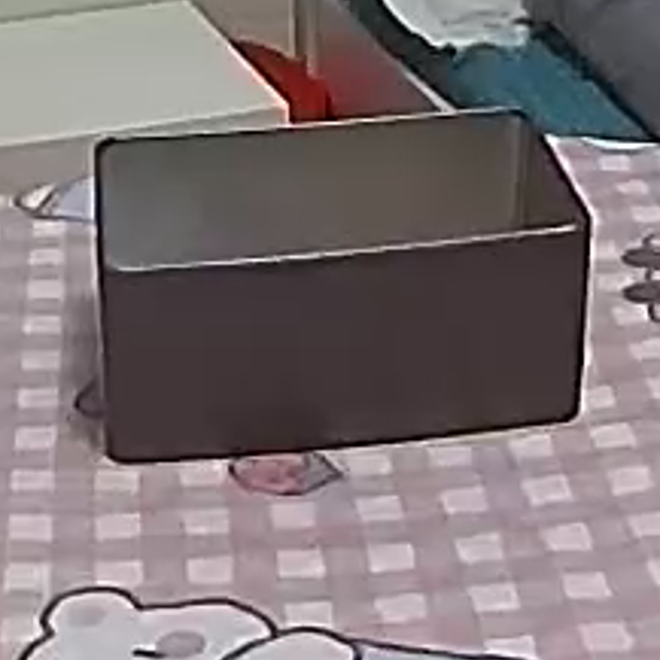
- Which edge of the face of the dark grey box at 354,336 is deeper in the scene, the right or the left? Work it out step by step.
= Normal (right, down, forward): x=0.14, y=0.48, z=-0.87
Result: right
